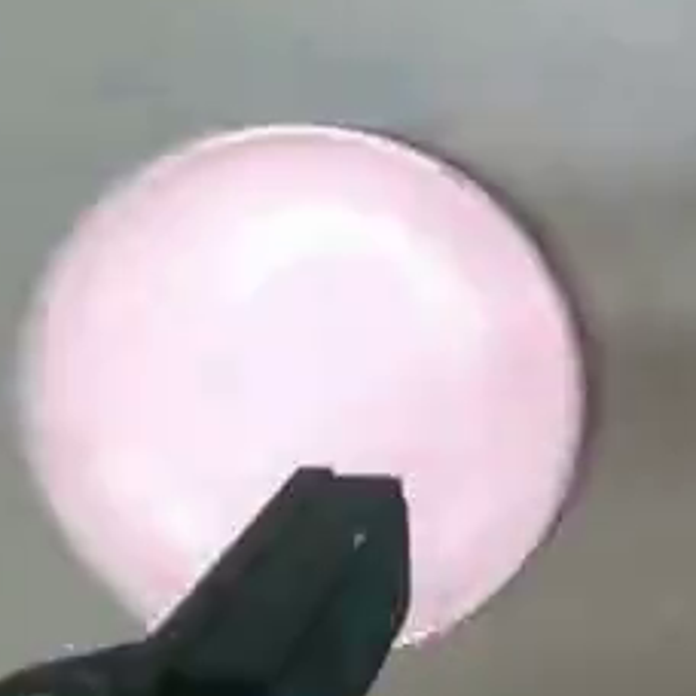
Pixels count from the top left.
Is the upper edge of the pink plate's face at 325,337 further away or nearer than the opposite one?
nearer
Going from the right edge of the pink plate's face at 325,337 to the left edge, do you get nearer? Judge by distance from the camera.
no
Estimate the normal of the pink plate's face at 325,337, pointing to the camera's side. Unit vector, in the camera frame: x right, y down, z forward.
(-0.32, 0.22, -0.92)
